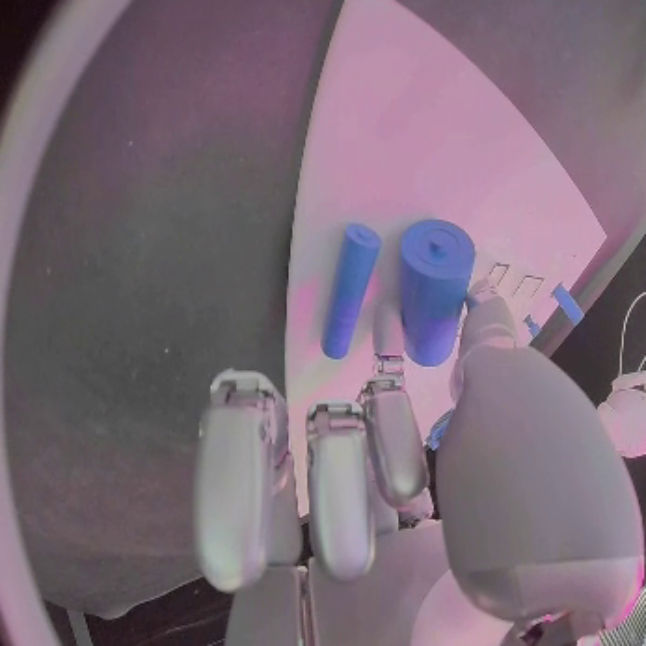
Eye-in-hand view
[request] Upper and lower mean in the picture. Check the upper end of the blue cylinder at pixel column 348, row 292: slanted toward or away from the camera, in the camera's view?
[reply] toward the camera
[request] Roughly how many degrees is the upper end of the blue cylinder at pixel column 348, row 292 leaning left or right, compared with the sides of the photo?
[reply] 16° right
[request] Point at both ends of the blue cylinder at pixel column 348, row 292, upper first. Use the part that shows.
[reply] column 368, row 228 and column 330, row 357
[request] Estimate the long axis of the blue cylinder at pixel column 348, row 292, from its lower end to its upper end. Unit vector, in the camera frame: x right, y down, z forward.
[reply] x=0.20, y=-0.73, z=-0.65
